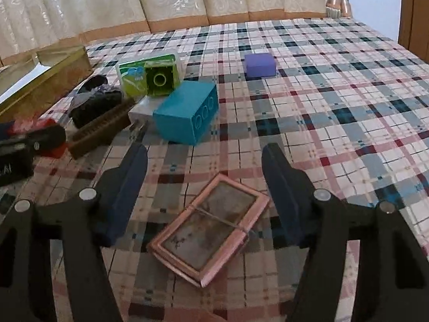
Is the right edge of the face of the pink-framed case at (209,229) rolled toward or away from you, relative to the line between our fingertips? toward
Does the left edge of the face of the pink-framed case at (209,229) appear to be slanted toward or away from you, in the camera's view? away
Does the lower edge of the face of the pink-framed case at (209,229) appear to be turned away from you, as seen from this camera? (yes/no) no
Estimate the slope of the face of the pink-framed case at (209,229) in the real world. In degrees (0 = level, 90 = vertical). 2 deg
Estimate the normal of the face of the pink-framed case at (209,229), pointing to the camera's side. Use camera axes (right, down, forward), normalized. x=-0.13, y=-0.69, z=-0.71
